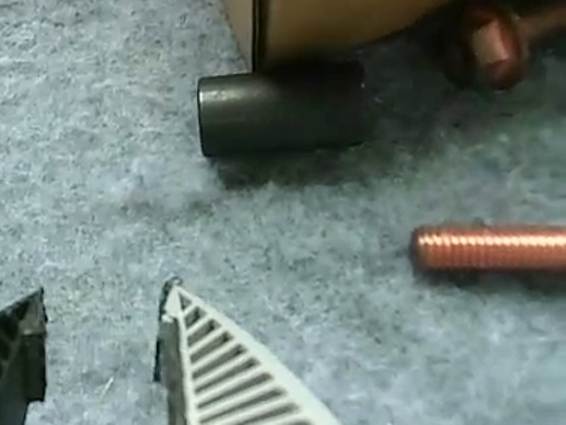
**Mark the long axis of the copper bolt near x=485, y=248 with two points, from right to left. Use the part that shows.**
x=565, y=249 and x=411, y=248

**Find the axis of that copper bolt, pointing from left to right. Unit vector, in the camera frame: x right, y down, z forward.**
[1.00, -0.01, -0.08]

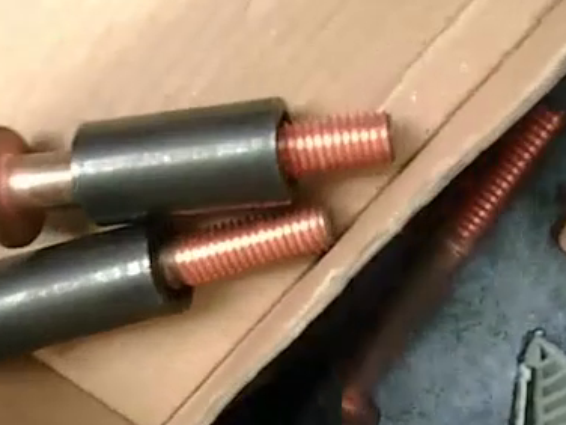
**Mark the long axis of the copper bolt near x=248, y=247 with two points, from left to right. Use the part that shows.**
x=161, y=270 and x=331, y=224

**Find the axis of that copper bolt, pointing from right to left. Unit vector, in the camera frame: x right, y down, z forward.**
[-0.95, 0.27, 0.14]

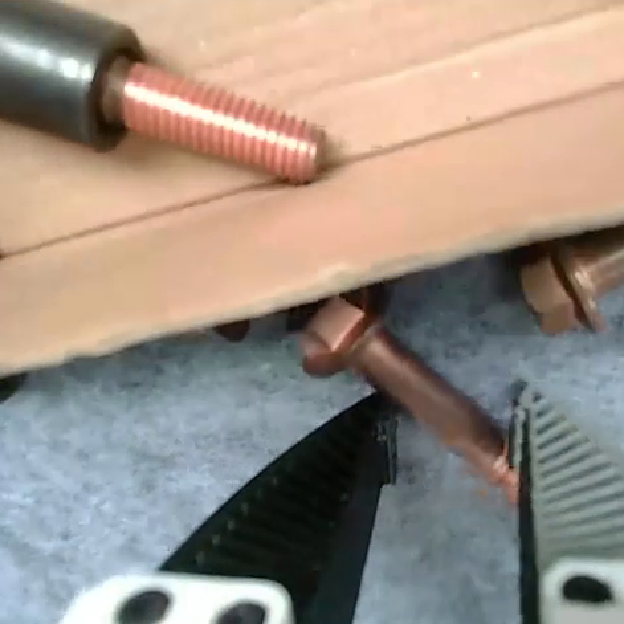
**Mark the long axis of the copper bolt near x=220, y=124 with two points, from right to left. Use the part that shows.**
x=322, y=160 and x=104, y=84

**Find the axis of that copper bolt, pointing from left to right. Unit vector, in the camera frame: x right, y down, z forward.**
[0.95, 0.31, -0.07]

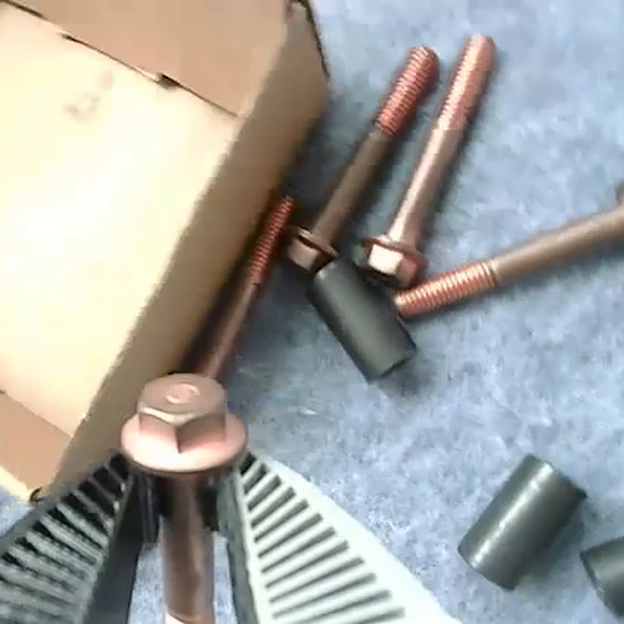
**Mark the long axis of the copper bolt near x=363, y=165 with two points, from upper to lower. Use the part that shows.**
x=434, y=51 and x=300, y=266

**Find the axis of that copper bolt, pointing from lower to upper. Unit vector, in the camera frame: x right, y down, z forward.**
[0.52, -0.85, 0.12]

